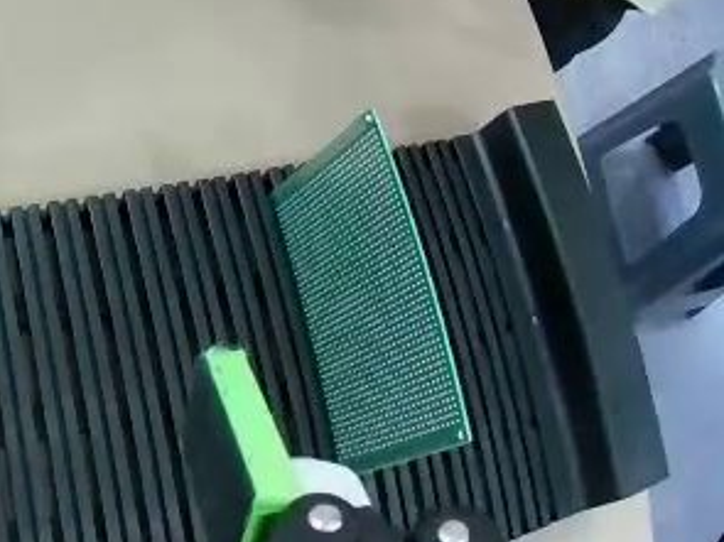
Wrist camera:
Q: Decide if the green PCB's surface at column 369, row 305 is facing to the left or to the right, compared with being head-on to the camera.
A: To the left
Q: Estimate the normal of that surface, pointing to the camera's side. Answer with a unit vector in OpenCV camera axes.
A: x=-0.78, y=0.09, z=-0.62
